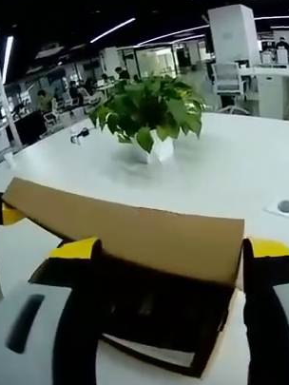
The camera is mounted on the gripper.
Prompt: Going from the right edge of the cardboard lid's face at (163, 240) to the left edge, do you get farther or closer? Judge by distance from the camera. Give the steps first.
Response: Normal (right, down, forward): [-0.34, -0.55, -0.77]
Result: farther

